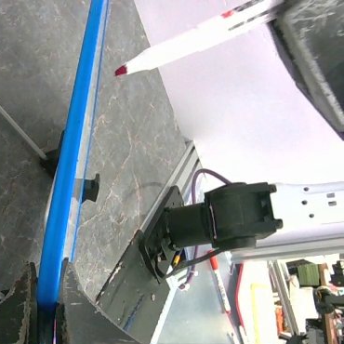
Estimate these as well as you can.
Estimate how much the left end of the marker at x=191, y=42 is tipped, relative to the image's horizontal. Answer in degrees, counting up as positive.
-22

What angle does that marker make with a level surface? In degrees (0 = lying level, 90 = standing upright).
63 degrees

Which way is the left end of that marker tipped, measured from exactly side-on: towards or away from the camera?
towards

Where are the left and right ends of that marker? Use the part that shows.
x=115, y=73 and x=283, y=4

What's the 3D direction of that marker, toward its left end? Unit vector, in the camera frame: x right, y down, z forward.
x=-0.94, y=0.32, z=-0.14

